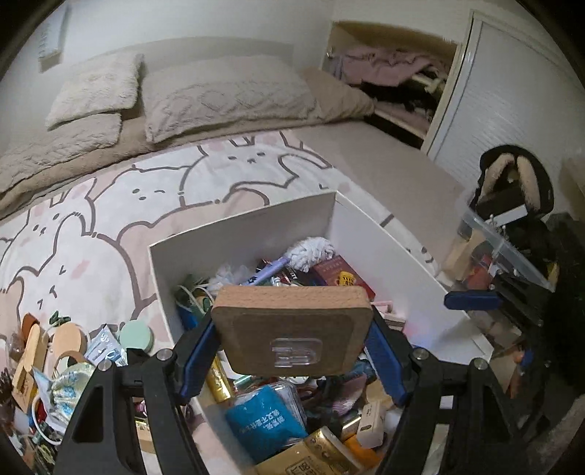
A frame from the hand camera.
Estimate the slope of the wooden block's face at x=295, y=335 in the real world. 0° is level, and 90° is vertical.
65°.

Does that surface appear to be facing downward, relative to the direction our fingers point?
Yes.

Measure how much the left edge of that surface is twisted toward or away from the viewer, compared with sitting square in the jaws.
0°.

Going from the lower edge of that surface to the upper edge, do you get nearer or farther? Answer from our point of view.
Nearer.

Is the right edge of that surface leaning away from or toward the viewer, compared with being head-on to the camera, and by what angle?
3° away.

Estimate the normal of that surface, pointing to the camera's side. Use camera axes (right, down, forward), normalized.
x=0.03, y=0.37, z=-0.93

